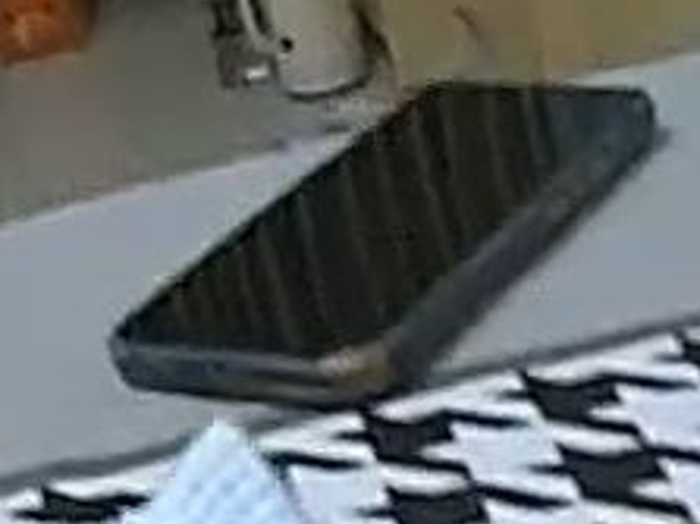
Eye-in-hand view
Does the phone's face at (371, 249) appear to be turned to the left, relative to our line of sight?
Yes
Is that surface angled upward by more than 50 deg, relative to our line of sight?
Yes
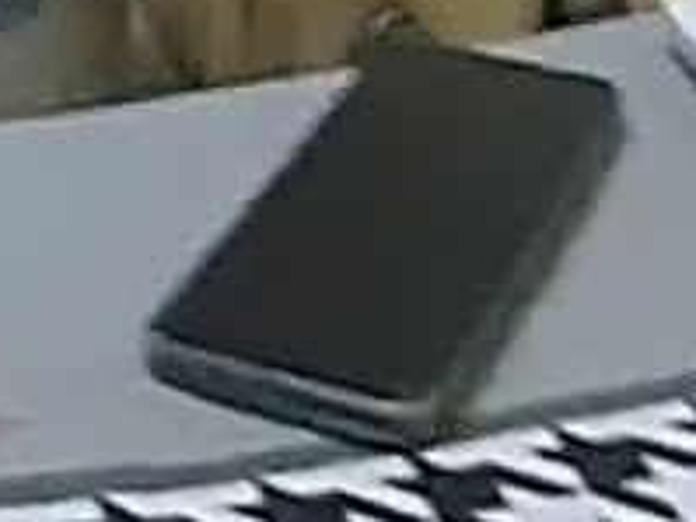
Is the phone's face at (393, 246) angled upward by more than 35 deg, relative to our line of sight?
Yes
